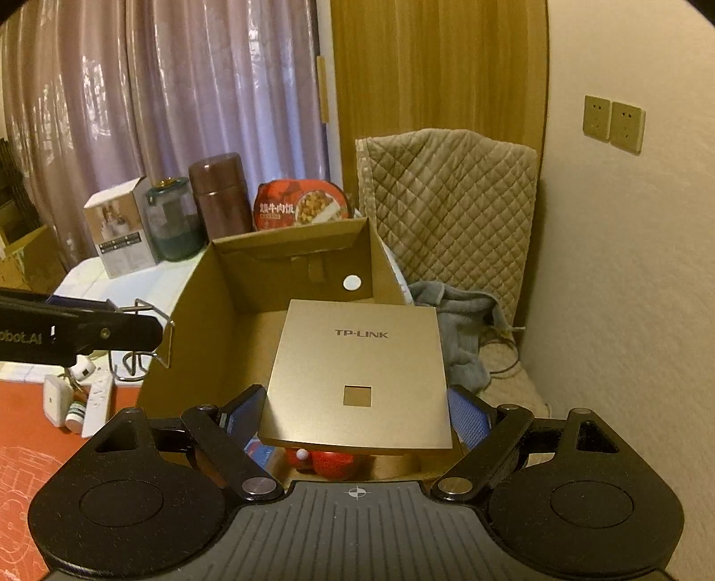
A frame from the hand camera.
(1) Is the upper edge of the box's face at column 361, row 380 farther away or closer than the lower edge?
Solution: Farther away.
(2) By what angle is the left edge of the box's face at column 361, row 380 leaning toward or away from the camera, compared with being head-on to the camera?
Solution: Toward the camera by 3°.
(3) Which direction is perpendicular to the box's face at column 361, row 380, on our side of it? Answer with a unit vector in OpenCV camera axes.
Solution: x=0.04, y=-0.73, z=-0.69
